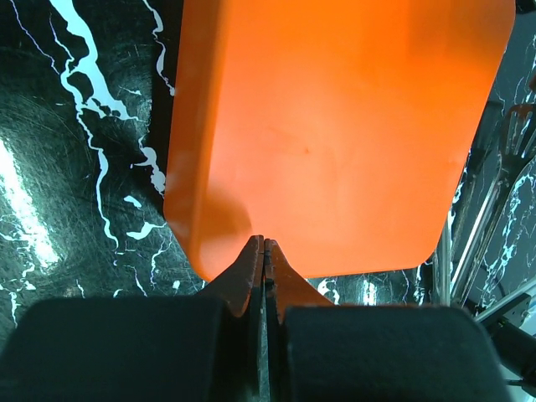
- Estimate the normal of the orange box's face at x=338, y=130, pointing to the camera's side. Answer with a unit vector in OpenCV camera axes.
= [0.43, 0.32, -0.84]
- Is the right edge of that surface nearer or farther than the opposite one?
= Farther
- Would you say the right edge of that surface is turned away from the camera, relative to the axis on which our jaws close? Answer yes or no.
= Yes
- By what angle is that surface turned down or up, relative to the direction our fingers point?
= 29° up
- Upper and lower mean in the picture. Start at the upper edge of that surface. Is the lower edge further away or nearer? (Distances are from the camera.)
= Further away
